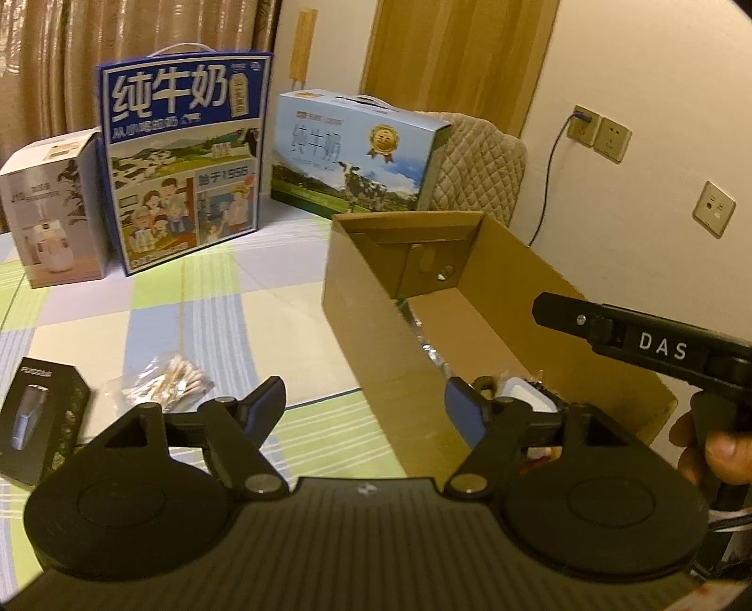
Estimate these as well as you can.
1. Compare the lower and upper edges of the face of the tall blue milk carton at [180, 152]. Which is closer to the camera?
upper
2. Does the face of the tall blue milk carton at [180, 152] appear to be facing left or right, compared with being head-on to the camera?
right
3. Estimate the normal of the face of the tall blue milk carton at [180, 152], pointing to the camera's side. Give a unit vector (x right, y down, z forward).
(0.71, 0.56, -0.42)
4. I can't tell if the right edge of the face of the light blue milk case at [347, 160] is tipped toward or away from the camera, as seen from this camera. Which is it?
toward
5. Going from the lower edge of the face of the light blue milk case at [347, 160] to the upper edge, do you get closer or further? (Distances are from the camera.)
closer
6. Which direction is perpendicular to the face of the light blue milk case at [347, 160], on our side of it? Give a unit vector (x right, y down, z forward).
(-0.38, 0.53, -0.76)
